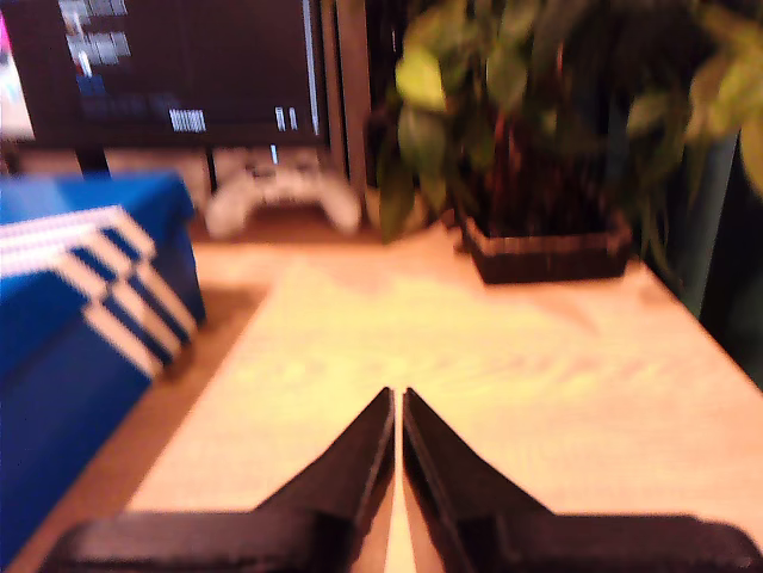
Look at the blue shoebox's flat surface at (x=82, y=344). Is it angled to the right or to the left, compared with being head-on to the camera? To the right
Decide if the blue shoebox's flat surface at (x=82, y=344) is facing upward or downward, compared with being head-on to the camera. Downward
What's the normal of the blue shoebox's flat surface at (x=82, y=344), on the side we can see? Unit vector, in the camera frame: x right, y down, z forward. (0.99, 0.10, -0.12)
